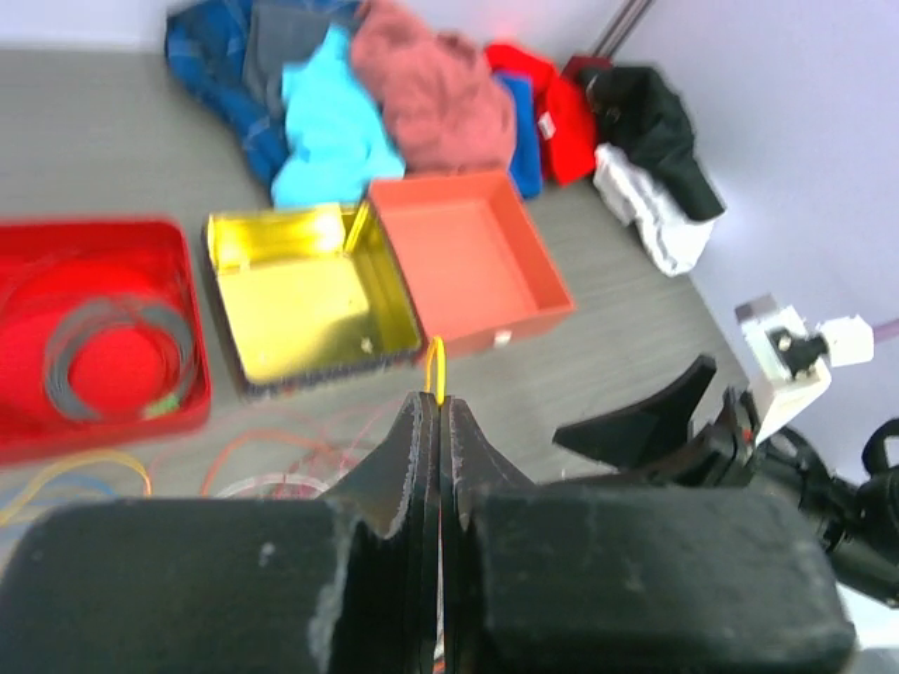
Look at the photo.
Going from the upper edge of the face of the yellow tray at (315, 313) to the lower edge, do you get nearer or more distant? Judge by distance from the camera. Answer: nearer
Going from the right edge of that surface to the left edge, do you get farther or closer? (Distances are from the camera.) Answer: closer
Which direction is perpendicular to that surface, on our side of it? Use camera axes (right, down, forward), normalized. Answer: x=0.35, y=-0.42, z=-0.83
